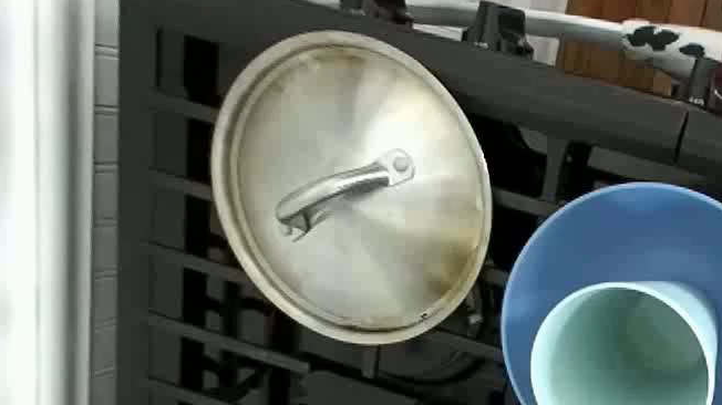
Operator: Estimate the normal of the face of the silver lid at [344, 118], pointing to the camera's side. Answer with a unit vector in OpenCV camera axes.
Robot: (-0.55, 0.11, -0.83)
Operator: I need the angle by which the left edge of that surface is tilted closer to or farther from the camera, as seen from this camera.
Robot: 34° farther
